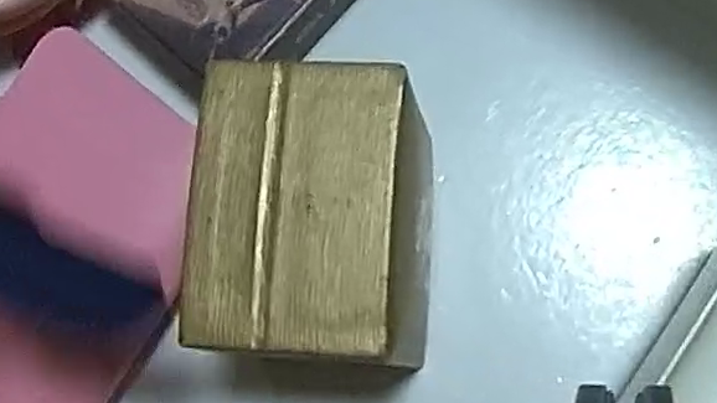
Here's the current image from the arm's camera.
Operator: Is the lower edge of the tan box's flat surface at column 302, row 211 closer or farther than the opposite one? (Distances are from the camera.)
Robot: closer
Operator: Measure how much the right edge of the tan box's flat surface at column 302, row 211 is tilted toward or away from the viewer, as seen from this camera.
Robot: 14° toward the viewer
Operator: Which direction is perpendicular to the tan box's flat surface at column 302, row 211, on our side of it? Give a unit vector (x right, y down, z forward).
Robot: x=-0.17, y=-0.22, z=-0.96
